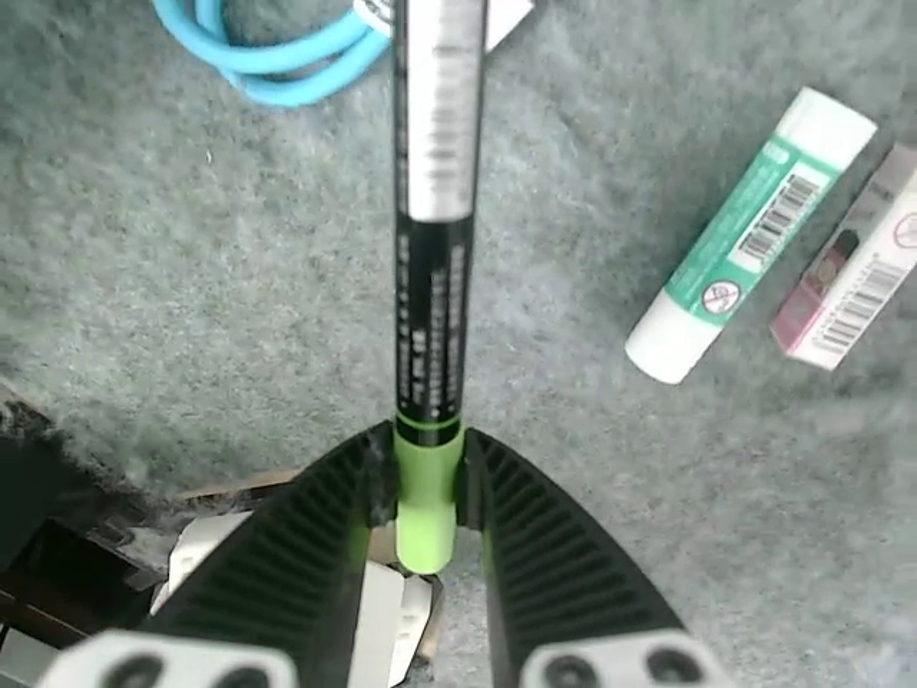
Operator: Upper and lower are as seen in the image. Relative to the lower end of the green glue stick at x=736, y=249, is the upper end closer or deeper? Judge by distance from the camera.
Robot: Closer.
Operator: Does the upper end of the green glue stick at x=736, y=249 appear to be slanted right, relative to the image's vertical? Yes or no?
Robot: Yes.
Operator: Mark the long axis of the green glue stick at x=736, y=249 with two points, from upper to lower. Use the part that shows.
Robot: x=841, y=103 and x=646, y=373
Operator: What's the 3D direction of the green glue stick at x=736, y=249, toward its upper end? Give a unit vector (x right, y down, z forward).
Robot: (0.41, -0.78, -0.48)
